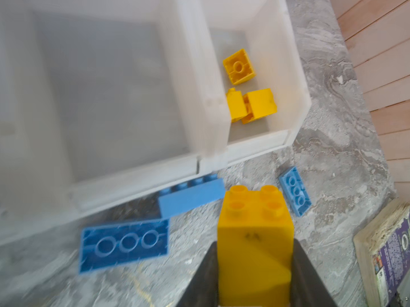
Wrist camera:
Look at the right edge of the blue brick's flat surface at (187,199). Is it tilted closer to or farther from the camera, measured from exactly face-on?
farther
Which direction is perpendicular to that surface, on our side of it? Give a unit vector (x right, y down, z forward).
(0.28, -0.07, -0.96)
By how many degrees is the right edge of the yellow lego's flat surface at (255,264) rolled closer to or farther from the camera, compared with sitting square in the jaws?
farther by 1 deg
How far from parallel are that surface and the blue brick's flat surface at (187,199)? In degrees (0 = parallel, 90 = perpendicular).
30 deg
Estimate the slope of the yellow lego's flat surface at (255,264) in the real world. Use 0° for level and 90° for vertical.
31 deg
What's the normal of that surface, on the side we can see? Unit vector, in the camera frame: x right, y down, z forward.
(-0.22, 0.06, -0.97)
